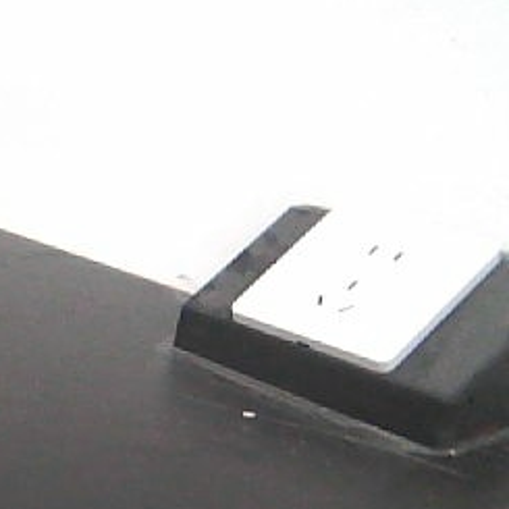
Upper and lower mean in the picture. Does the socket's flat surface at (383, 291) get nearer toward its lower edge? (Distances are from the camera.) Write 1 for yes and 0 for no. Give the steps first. Normal (right, down, forward): (-0.07, -0.81, -0.58)
Result: 1
